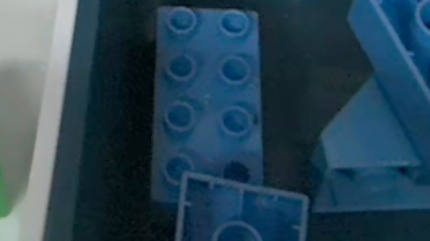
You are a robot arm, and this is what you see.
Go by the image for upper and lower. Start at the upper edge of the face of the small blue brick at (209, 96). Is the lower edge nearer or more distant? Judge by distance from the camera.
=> Nearer
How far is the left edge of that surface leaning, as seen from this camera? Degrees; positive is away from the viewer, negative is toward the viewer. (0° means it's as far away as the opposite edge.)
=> -4
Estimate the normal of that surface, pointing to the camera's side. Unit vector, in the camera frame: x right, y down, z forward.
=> x=0.07, y=-0.43, z=-0.90
